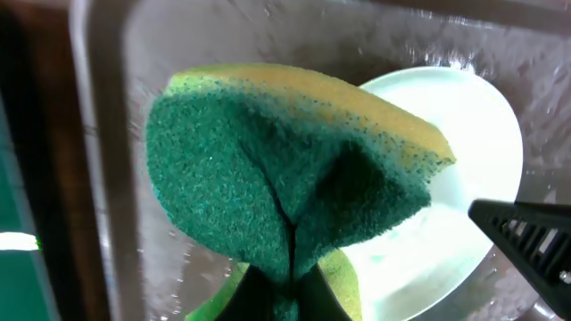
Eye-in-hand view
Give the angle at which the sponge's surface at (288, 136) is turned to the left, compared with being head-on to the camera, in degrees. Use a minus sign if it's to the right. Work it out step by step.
Normal (right, down, forward): x=-0.11, y=0.17, z=-0.98
Result: 6
